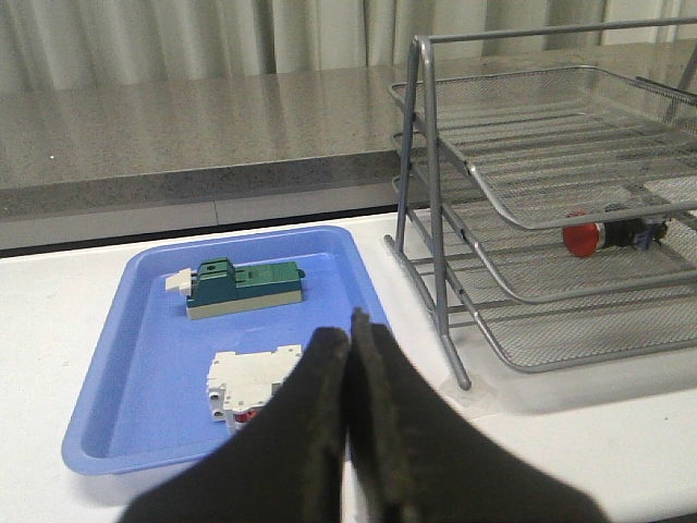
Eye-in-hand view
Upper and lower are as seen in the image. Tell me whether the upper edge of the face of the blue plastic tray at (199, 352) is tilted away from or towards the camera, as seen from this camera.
Away from the camera

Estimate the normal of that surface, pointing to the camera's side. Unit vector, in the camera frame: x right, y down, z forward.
x=-0.03, y=-0.85, z=-0.52

